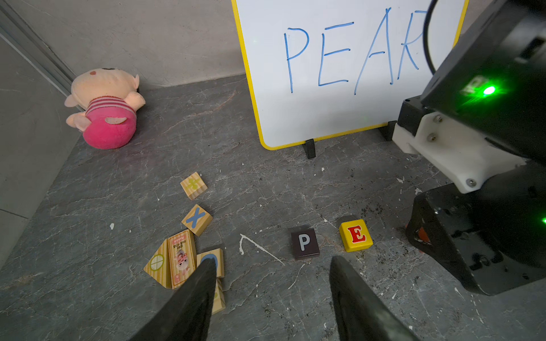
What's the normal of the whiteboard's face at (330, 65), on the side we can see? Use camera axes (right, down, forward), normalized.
x=0.12, y=0.53, z=-0.84
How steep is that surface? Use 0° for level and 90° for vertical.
66°
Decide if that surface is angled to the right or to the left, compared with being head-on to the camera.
to the right
